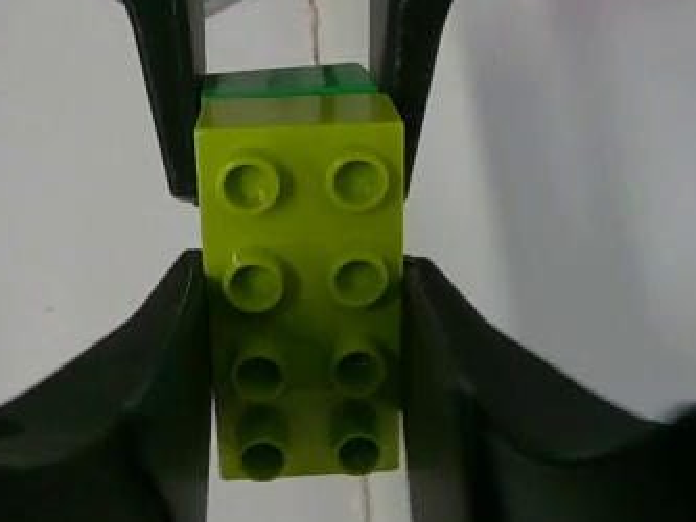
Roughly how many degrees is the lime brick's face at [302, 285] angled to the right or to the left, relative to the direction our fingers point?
to the right by 4°
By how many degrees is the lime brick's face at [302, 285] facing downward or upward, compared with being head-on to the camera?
downward by 24°
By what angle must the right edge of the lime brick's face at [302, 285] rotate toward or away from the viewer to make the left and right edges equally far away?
turn it toward the viewer by 2°
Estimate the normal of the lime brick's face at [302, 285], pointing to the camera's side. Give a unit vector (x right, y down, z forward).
[0.09, 0.37, -0.92]
